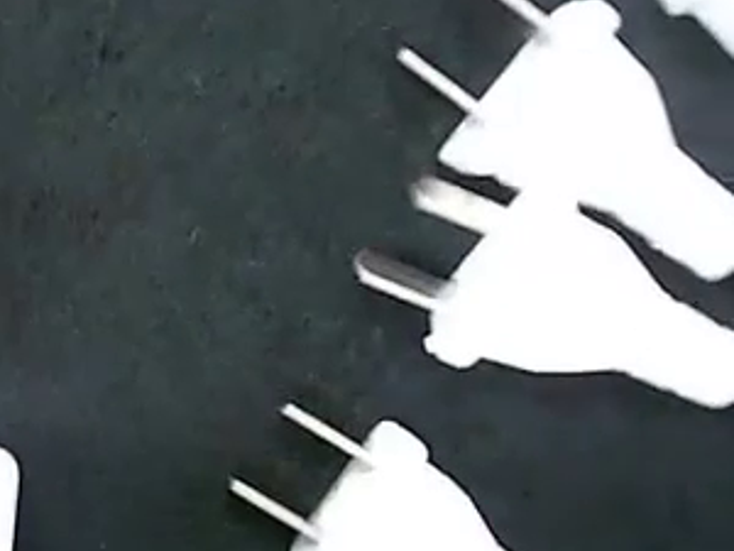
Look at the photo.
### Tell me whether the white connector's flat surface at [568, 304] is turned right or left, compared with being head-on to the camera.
Right.

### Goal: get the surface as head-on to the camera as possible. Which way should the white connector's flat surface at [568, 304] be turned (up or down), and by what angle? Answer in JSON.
{"turn": "up", "degrees": 5}

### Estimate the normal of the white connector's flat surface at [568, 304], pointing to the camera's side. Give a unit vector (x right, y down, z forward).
(0.26, 0.05, -0.96)

